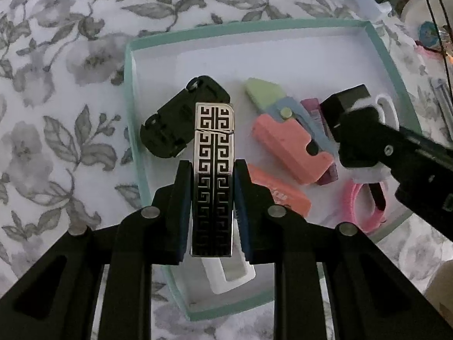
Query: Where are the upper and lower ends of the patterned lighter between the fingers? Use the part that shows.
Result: 215,103 and 212,257
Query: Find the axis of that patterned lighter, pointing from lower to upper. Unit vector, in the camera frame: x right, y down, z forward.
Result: (0.01, -1.00, 0.06)
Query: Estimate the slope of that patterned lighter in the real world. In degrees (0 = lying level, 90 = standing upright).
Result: 3 degrees
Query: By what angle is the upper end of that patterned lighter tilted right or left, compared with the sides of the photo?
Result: right by 1 degree
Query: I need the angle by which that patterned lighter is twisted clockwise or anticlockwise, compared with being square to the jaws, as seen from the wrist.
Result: clockwise by 1 degree
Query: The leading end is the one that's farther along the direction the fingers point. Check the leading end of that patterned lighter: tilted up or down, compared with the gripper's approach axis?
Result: up
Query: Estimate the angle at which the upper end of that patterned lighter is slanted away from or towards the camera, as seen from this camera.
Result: away by 1 degree
